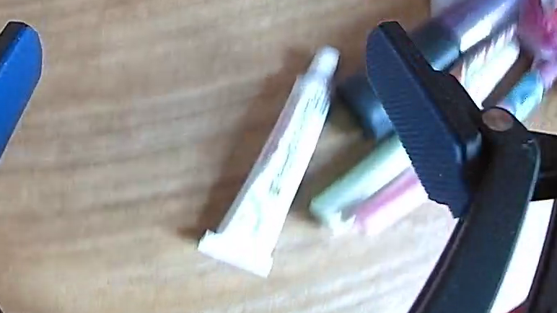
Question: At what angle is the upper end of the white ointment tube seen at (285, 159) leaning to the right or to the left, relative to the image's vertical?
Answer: 24° to the right.

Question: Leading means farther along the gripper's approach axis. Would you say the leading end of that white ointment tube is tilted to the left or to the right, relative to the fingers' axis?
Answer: To the right.

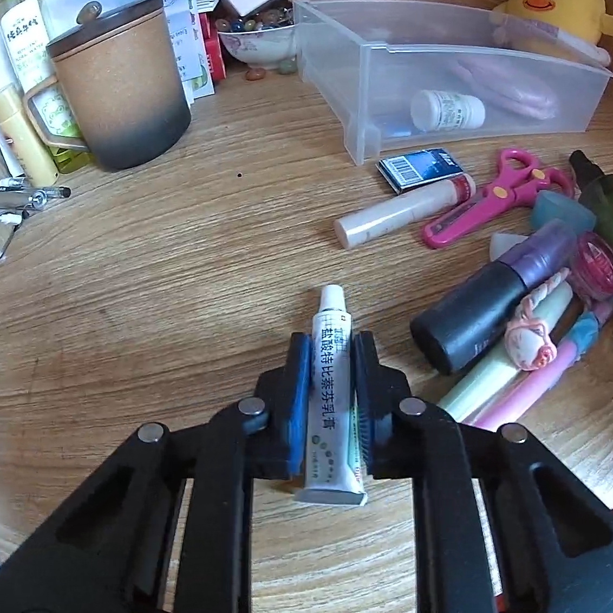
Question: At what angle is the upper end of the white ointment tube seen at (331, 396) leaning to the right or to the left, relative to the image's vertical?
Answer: 0°.

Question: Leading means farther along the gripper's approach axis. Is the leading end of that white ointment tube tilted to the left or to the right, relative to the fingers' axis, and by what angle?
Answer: 0°.

